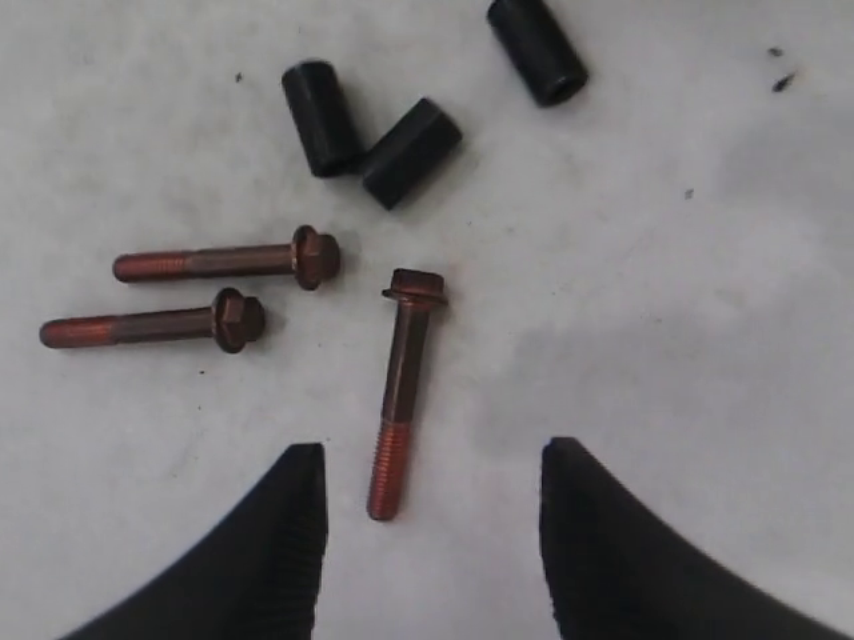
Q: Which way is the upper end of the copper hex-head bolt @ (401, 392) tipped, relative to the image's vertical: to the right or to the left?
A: To the right
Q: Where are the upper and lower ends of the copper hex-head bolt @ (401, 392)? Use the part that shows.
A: (418, 271) and (382, 521)
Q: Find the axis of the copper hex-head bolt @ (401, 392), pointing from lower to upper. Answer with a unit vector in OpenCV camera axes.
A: (0.14, -0.99, -0.06)
